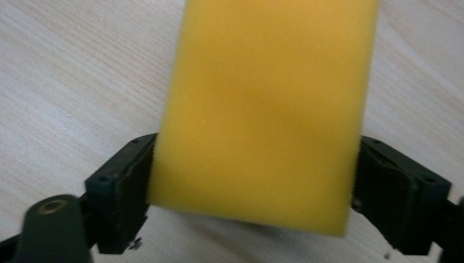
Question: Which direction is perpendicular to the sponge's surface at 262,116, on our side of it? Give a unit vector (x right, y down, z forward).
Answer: x=-0.02, y=-0.07, z=-1.00

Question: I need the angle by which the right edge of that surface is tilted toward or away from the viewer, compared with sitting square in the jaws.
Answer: 1° toward the viewer

